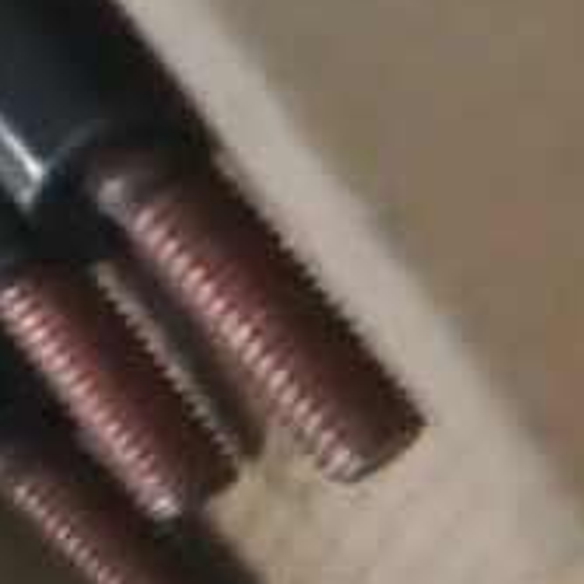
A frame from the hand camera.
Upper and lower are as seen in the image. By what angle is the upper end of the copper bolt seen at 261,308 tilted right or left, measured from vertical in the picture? Left by 38 degrees.
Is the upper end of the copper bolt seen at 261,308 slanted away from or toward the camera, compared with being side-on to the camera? Away from the camera.
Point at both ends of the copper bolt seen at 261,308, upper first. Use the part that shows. 129,140 and 385,465
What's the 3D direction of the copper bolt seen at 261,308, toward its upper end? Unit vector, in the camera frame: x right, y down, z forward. x=-0.56, y=-0.79, z=0.27
